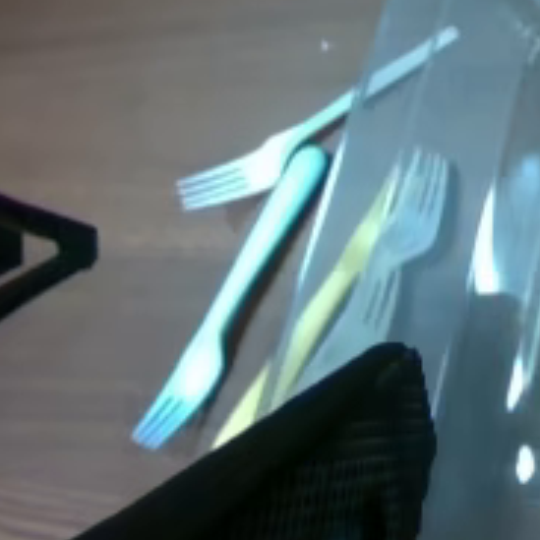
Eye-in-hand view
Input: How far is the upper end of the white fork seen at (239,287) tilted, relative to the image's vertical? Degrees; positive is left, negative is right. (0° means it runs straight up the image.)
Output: -28
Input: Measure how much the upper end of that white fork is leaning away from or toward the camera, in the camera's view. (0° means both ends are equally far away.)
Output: 2 degrees toward
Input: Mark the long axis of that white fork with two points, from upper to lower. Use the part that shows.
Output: (314,146) and (153,448)
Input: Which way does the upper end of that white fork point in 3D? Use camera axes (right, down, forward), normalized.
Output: [0.41, -0.91, -0.01]
